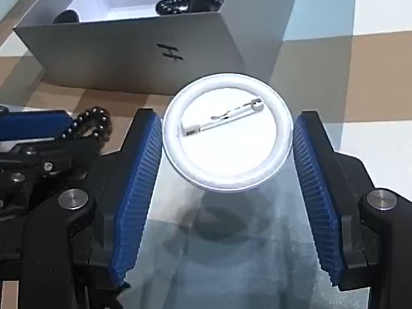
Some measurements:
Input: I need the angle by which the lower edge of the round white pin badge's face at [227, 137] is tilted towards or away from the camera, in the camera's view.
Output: towards by 20°
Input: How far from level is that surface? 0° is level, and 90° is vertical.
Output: 18°
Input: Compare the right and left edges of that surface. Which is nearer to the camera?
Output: right
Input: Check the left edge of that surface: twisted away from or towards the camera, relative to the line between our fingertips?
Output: away
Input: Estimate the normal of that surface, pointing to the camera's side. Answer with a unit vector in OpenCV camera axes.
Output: [-0.26, -0.29, -0.92]
